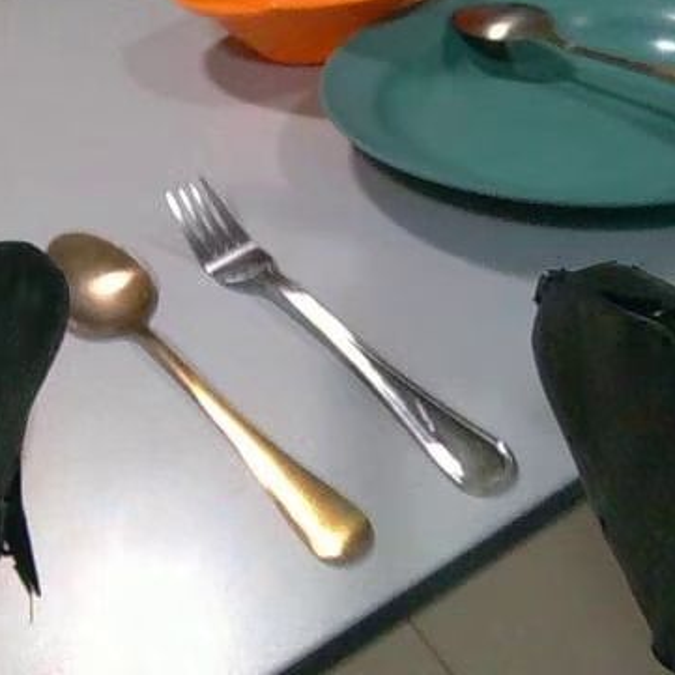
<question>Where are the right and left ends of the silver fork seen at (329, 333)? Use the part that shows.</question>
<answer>(507, 487) and (167, 193)</answer>
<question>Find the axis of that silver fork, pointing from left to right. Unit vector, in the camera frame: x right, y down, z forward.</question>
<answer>[0.62, 0.53, -0.57]</answer>
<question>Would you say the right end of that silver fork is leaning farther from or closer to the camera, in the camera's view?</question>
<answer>Closer to the camera.</answer>
